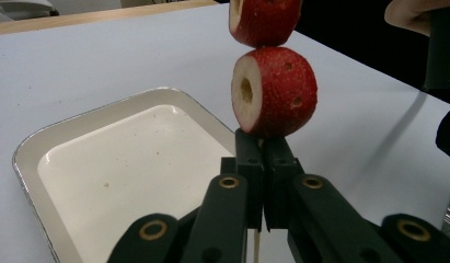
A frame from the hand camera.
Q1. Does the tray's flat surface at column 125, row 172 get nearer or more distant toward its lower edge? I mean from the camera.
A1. Nearer

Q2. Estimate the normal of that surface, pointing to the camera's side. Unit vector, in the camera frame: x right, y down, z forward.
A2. x=0.12, y=-0.70, z=-0.70

